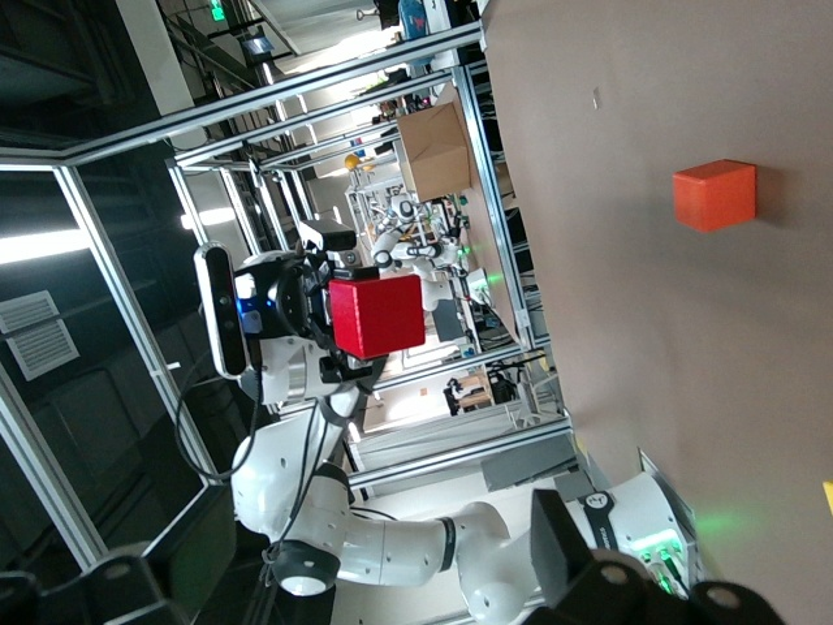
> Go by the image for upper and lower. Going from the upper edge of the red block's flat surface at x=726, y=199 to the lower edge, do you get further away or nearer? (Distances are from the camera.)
Further away
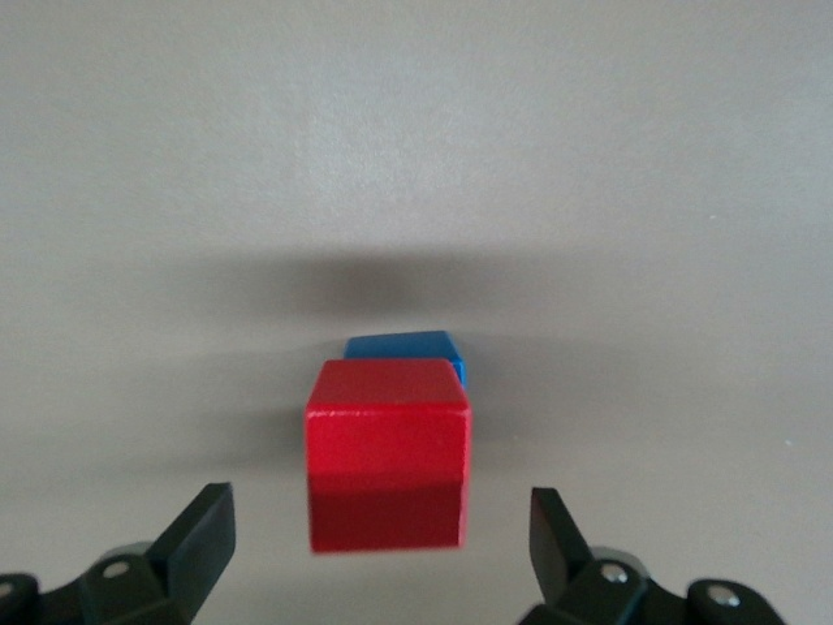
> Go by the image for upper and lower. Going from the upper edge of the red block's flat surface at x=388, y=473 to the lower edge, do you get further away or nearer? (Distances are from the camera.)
Further away
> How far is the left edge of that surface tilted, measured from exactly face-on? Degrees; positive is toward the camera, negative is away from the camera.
2
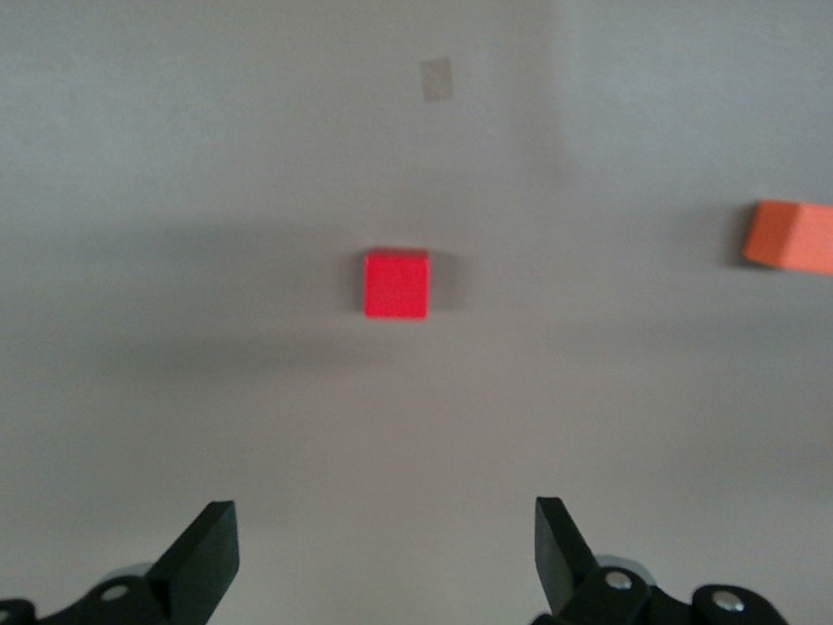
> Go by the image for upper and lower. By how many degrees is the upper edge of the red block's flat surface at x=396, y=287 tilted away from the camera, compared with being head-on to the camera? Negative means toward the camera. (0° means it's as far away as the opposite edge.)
-14
